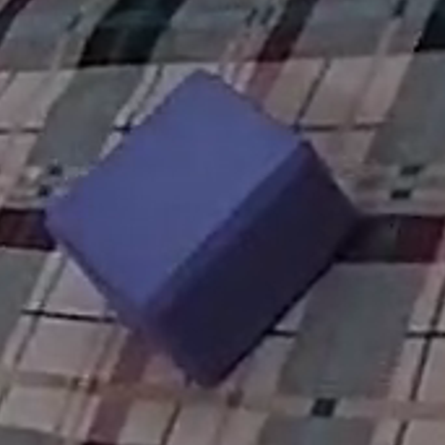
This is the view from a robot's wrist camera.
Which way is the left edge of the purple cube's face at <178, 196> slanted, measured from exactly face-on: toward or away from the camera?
away
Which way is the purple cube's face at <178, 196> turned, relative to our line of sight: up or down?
up
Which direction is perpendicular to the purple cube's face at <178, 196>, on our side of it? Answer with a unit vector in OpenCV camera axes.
x=-0.48, y=-0.63, z=-0.61
